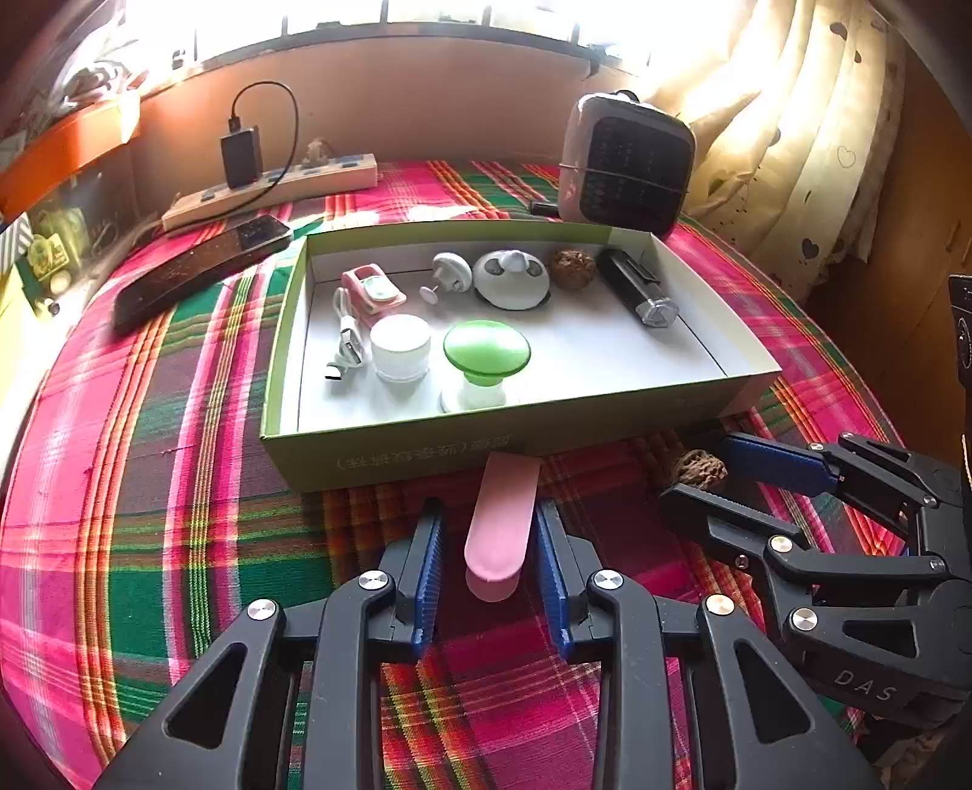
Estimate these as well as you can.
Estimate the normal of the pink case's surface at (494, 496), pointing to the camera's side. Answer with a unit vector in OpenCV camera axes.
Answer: [0.04, -0.77, -0.64]
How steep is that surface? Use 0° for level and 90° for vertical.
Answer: 10°
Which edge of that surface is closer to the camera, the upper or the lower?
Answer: the lower edge
